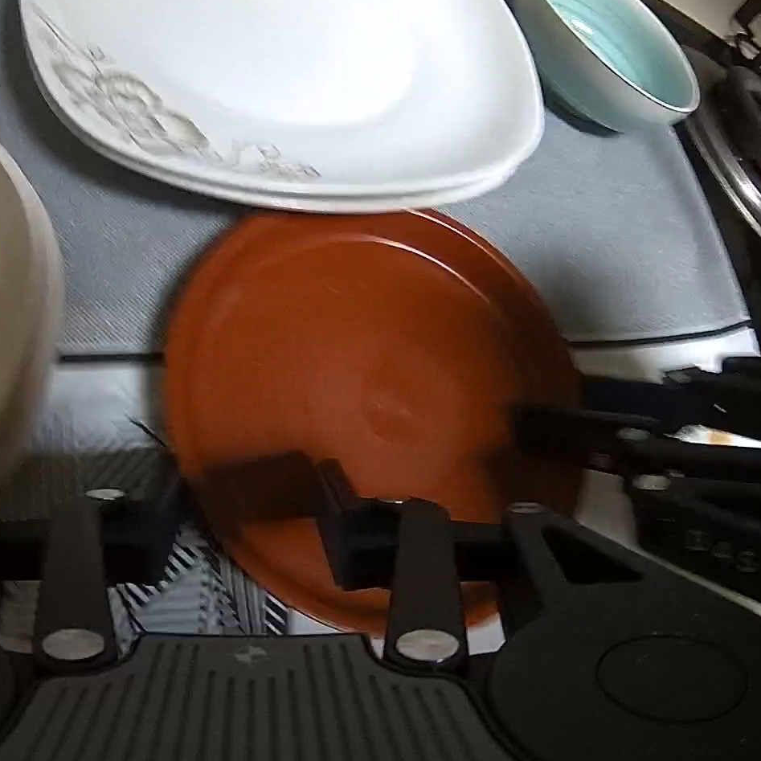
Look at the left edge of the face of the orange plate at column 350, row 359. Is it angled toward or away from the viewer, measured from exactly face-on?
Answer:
Toward.
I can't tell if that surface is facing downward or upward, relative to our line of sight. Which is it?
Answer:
Up.
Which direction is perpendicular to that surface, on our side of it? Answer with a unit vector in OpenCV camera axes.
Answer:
[0.42, -0.22, -0.88]
